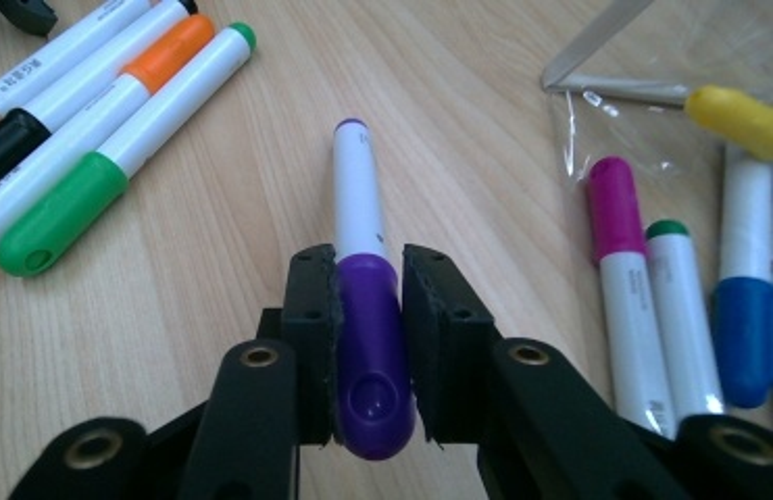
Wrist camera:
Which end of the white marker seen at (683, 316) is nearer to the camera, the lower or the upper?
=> The lower end
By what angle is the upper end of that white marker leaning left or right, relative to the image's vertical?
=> 11 degrees left
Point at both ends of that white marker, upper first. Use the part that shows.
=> (665, 220) and (703, 421)
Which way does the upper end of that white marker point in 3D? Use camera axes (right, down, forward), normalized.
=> x=0.13, y=-0.86, z=0.49
